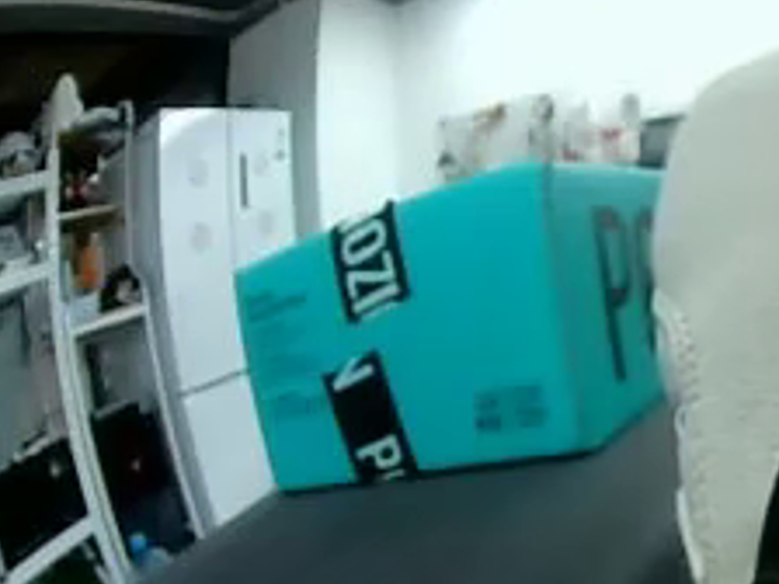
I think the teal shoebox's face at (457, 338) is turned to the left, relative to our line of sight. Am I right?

yes

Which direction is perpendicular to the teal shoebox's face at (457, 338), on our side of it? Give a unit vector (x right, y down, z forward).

(-0.63, 0.14, -0.77)

